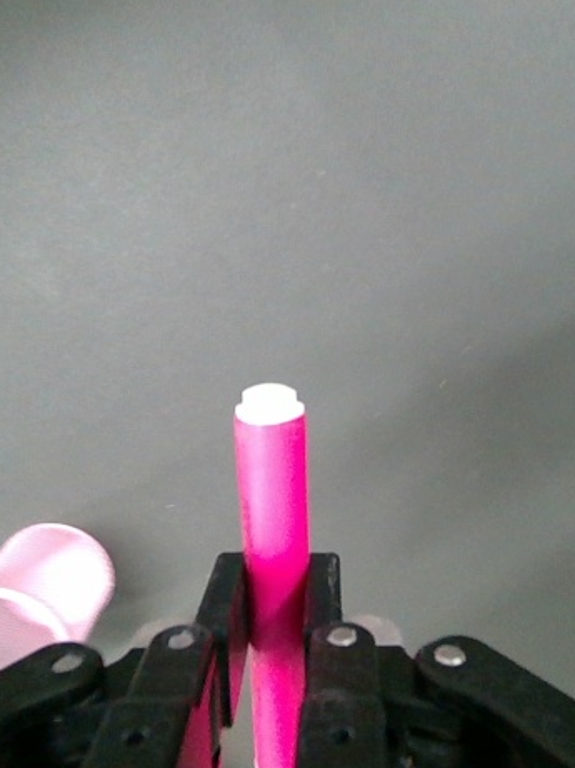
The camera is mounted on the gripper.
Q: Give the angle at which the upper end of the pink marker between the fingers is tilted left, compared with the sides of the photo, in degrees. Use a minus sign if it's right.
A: 2
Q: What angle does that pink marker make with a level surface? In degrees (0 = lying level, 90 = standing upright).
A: 0°
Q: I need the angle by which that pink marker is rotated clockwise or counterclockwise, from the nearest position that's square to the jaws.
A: 0°
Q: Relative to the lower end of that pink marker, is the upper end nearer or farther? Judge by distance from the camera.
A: Nearer
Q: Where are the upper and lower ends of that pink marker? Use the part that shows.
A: x=270, y=383 and x=281, y=767
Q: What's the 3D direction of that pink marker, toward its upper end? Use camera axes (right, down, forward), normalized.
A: [-0.02, -0.98, -0.22]
